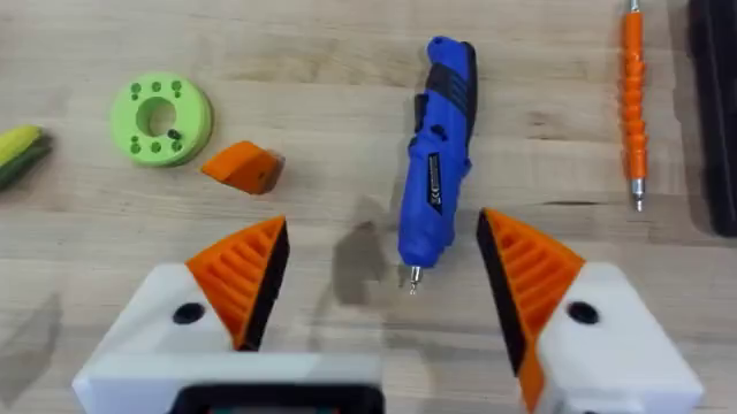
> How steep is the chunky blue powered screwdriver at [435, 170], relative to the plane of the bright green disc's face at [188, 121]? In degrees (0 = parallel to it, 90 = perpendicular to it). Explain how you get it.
Ends: lower [412, 293]; upper [460, 39]
Axis, upper to lower (right, down, forward): [-0.20, 0.97, -0.12]
Other normal: [-0.04, -0.09, -1.00]
Result: 3°
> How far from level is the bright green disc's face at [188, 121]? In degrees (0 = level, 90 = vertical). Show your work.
Normal (right, down, forward): [-0.04, -0.09, -1.00]
Up: [-0.04, -0.09, -1.00]
Result: 0°
